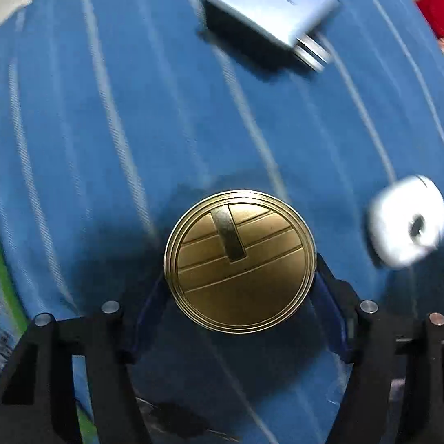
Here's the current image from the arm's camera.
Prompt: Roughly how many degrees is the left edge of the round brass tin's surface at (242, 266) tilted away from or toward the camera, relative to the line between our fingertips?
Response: 3 deg toward the camera.

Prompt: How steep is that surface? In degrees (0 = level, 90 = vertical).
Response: 5 deg.

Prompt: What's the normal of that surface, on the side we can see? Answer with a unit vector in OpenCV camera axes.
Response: x=0.00, y=0.03, z=-1.00

